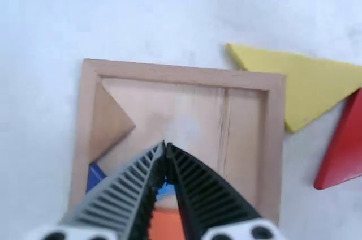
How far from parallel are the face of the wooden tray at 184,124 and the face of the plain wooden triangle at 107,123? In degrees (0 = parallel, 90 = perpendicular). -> 1°
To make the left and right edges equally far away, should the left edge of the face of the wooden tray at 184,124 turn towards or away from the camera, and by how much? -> turn it 3° towards the camera
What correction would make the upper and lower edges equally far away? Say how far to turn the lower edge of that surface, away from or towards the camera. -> 0°
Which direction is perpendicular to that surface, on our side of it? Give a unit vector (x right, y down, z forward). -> [-0.07, -0.01, -1.00]
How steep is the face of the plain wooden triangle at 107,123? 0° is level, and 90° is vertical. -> 1°
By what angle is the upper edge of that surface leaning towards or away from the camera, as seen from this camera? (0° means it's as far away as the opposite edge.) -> 2° away
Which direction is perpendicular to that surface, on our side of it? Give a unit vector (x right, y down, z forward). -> [-0.05, -0.04, -1.00]
